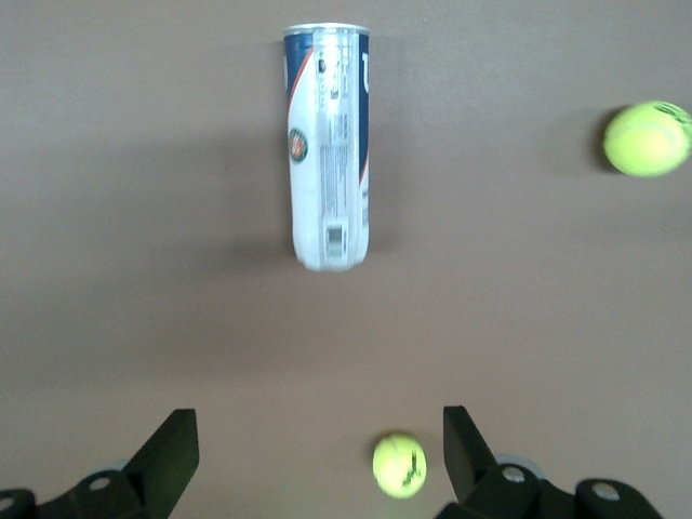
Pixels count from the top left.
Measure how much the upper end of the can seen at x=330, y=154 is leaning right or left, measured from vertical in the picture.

2 degrees left

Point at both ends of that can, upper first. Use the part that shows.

x=325, y=23 and x=334, y=270

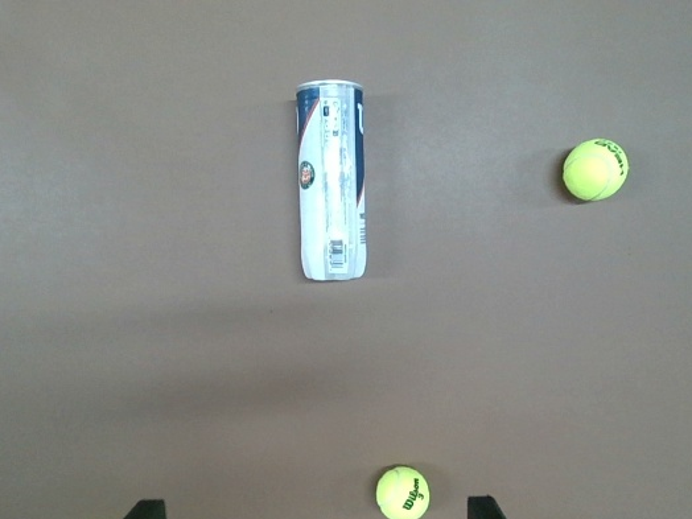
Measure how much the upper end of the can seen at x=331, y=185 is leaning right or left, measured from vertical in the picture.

0 degrees

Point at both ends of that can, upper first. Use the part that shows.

x=332, y=81 and x=331, y=280

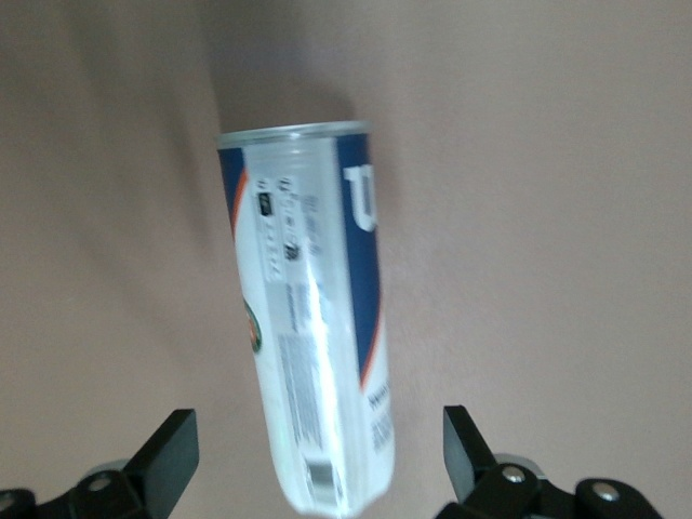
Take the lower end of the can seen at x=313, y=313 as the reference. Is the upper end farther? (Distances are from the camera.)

no

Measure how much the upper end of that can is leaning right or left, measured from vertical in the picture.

8 degrees left

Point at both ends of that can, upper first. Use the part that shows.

x=288, y=125 and x=341, y=518

